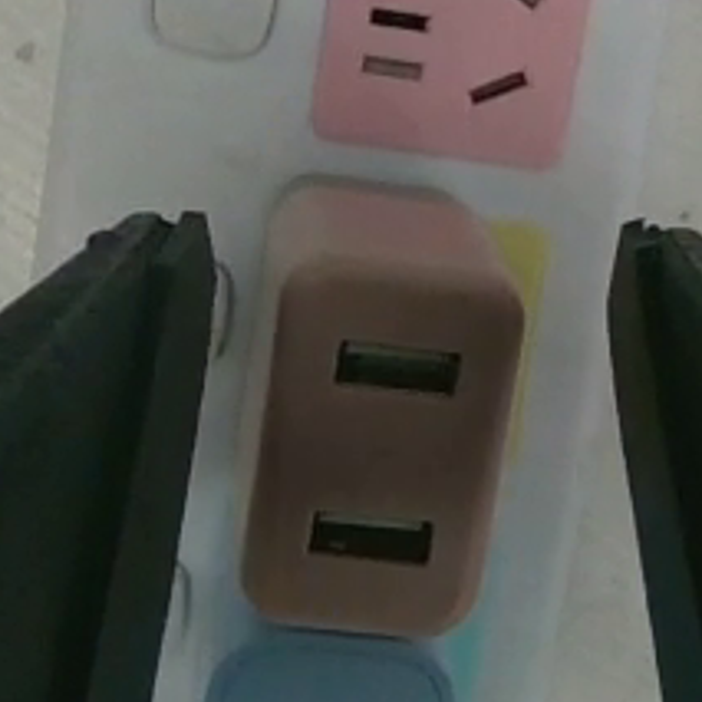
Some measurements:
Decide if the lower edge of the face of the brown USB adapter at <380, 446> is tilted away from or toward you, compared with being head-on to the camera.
Away from me.
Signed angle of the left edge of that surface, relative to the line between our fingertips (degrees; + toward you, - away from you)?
6
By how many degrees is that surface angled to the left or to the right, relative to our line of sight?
4° to the right.
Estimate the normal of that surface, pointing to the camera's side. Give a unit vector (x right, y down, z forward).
(0.05, 0.33, -0.94)
